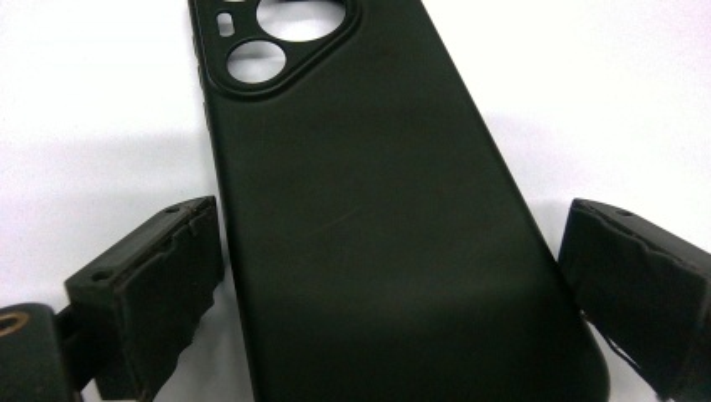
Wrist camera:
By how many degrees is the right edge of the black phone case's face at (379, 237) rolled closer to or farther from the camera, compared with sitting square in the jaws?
farther from the camera by 2°

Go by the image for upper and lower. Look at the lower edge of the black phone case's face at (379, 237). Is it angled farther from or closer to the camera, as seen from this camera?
closer to the camera

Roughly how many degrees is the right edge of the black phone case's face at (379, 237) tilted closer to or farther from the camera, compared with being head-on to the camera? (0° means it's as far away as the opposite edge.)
farther from the camera by 5°

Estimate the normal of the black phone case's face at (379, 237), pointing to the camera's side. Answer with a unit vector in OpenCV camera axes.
[0.03, -0.37, -0.93]

